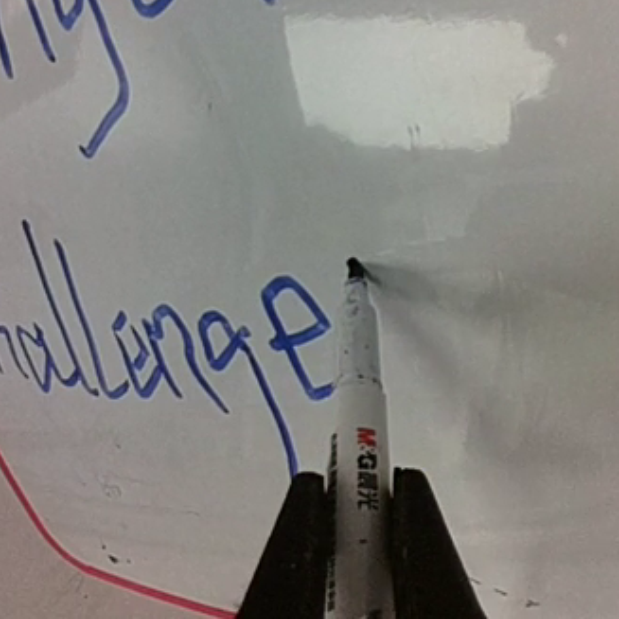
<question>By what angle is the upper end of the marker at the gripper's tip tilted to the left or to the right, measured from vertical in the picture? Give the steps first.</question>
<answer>Ends: upper (358,258); lower (362,618)
Result: to the left by 1 degree</answer>
